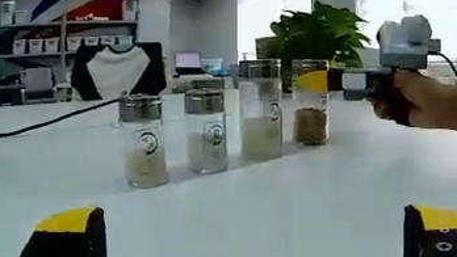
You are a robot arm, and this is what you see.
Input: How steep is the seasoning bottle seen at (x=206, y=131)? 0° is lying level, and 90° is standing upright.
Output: 86 degrees
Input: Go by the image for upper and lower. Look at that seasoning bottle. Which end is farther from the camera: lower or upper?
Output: Lower
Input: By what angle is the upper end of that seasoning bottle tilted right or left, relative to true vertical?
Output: Left by 2 degrees
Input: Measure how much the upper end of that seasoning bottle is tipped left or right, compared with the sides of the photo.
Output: Left by 5 degrees
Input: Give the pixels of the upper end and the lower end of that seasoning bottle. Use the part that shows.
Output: (x=203, y=89) and (x=210, y=173)
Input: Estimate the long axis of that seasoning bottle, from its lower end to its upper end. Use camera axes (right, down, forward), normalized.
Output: (-0.06, -0.99, -0.16)
